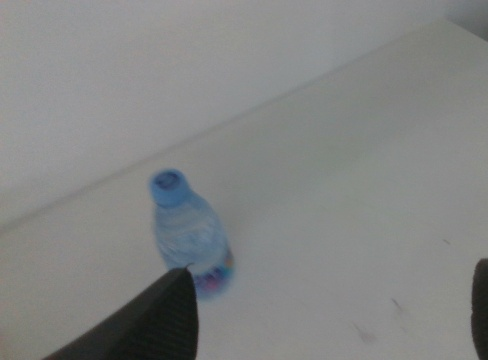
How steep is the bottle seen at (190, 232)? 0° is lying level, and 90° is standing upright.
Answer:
81°
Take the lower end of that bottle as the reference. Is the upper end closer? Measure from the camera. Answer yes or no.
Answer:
Yes
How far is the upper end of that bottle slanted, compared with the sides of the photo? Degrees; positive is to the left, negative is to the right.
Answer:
30
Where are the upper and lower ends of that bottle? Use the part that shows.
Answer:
(156, 172) and (223, 290)
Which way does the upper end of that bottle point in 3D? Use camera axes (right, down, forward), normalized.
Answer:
[-0.27, -0.70, -0.66]
